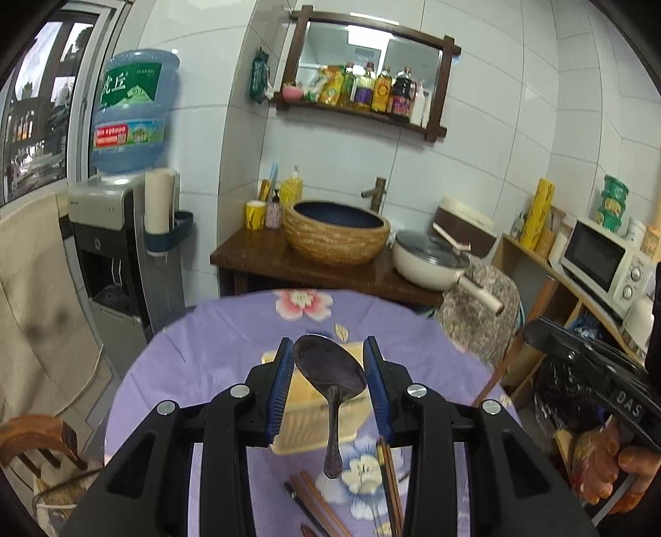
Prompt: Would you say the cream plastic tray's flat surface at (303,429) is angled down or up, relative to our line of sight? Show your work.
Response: Normal (right, down, forward): [0.31, 0.53, -0.79]
Result: down

